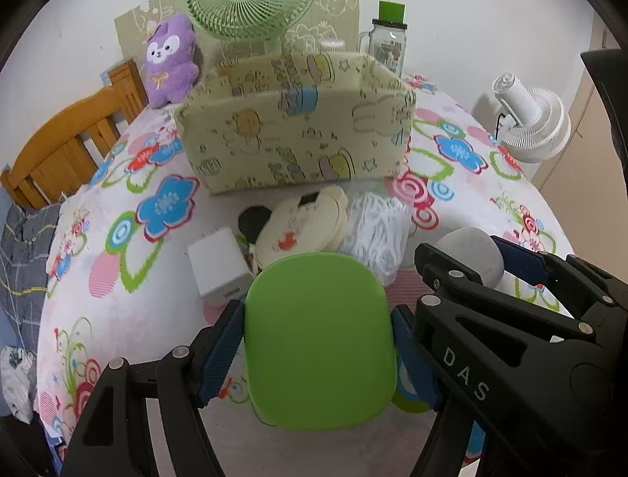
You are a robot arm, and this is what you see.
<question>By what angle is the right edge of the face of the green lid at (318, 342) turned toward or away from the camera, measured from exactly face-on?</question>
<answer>toward by 1°</answer>
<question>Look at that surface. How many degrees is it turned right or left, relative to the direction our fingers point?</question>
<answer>left by 2°</answer>
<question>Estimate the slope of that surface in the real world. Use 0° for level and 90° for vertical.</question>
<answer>6°</answer>
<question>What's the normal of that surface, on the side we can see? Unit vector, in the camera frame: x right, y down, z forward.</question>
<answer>x=-0.03, y=-0.46, z=-0.89</answer>
